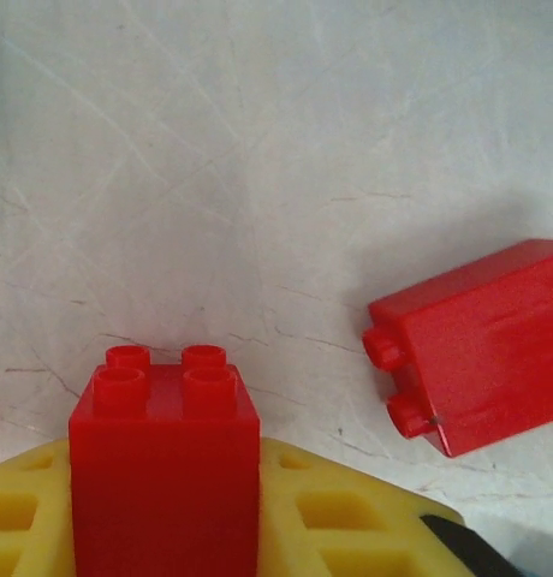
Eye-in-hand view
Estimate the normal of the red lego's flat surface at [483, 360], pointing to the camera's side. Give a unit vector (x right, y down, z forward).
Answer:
(0.19, 0.15, -0.97)
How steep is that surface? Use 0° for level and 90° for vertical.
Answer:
1 degree
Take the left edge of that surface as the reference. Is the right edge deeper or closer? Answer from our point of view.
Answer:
deeper
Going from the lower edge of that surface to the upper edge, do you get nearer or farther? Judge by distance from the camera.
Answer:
nearer
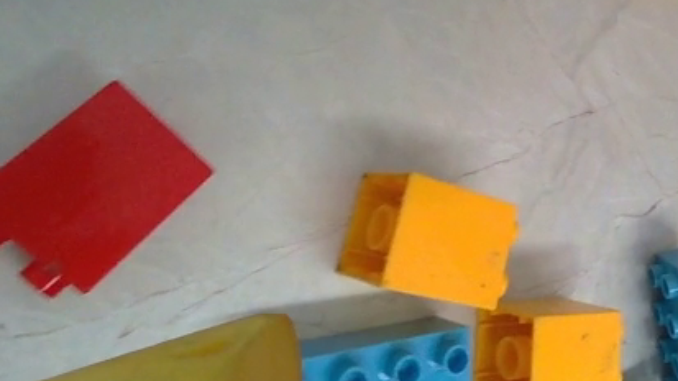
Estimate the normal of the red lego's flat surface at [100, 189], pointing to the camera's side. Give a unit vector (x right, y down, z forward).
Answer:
(0.37, 0.03, -0.93)
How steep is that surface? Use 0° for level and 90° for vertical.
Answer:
1 degree
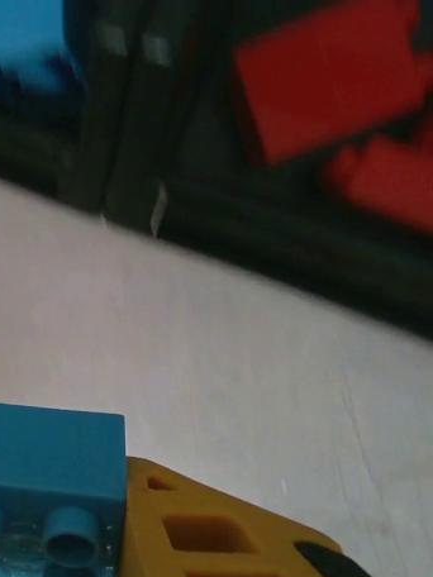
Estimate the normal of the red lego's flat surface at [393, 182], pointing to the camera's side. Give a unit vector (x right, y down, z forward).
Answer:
(0.06, 0.08, -1.00)
